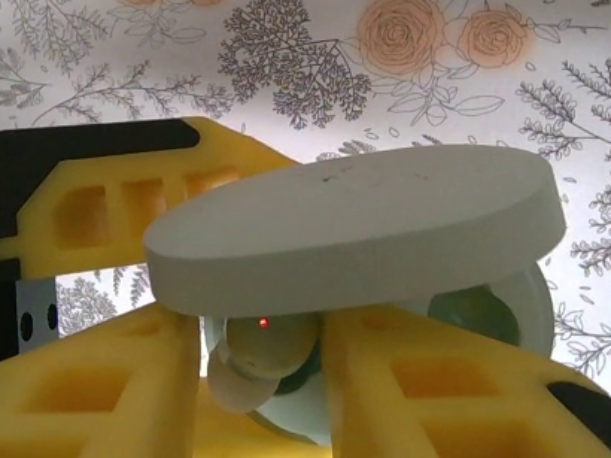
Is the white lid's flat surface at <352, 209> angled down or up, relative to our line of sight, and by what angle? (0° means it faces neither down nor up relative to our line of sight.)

up by 73 deg

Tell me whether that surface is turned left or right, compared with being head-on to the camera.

left

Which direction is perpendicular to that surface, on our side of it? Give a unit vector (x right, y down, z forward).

x=-0.15, y=-0.94, z=-0.30

